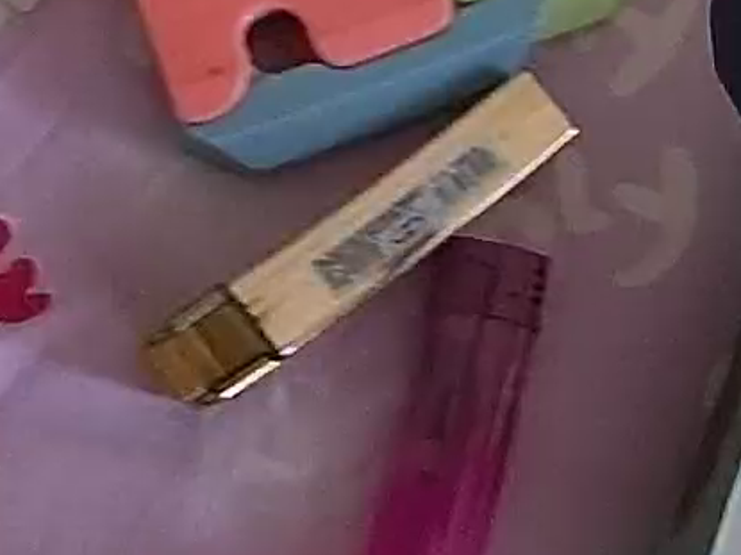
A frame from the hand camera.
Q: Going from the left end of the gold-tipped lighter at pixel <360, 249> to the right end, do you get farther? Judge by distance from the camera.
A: yep
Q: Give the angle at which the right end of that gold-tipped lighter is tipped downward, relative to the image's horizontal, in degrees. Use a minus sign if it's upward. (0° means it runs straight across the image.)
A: -37
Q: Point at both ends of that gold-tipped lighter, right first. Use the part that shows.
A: <551, 95> and <158, 386>
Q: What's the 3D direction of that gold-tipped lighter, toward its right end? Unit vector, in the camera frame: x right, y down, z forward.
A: [0.77, -0.61, 0.18]
